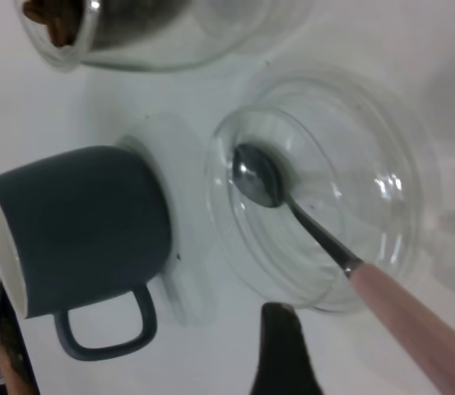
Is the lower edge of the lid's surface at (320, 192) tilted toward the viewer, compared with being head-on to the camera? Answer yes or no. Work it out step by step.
Normal (right, down, forward): x=-0.77, y=0.25, z=-0.58
Result: No.

